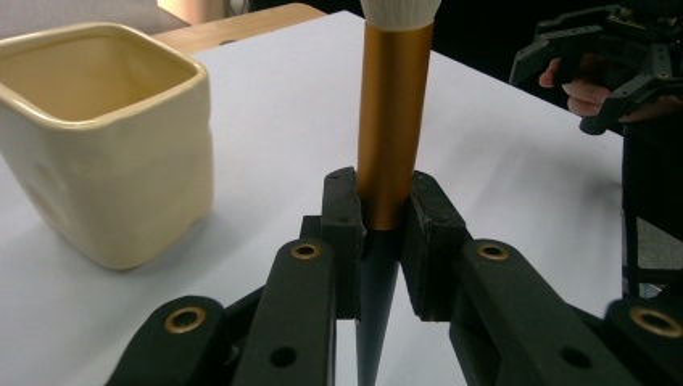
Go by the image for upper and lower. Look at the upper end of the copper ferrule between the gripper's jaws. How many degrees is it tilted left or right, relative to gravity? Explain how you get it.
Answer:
Ends: upper 399,23; lower 380,228
Axis, lower to upper (right, down, forward): x=0.03, y=-0.89, z=-0.46
Up: x=0.21, y=-0.69, z=-0.70
Result: 15 degrees left
